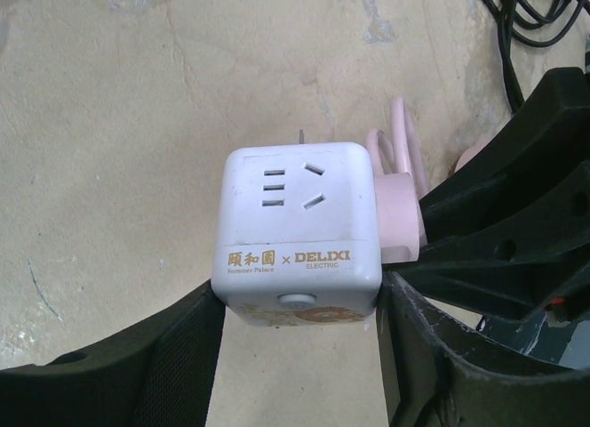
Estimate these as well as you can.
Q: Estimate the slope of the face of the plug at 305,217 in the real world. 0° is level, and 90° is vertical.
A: 39 degrees
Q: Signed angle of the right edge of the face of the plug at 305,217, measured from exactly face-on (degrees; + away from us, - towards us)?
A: -5
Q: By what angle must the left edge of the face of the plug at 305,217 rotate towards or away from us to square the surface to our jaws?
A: turn it 3 degrees towards us
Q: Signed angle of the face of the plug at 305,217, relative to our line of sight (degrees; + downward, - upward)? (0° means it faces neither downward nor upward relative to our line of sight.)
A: -28
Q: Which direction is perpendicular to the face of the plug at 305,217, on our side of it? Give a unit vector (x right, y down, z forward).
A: (-0.10, -0.47, -0.87)
